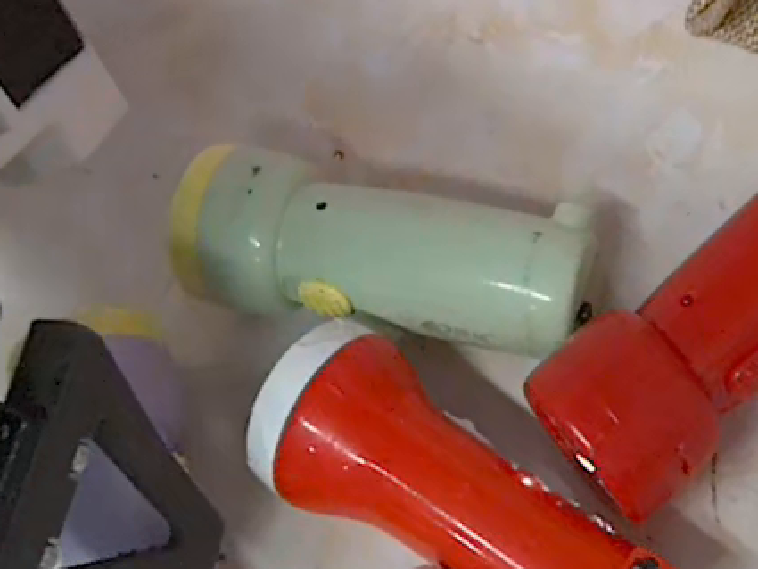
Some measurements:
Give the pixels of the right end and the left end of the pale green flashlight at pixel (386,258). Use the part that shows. (591,304) and (170,209)
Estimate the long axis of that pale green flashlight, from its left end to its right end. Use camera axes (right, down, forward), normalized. x=0.91, y=0.20, z=-0.36
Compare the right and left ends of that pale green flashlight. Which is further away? The left end
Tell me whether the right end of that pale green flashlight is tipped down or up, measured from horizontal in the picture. Down
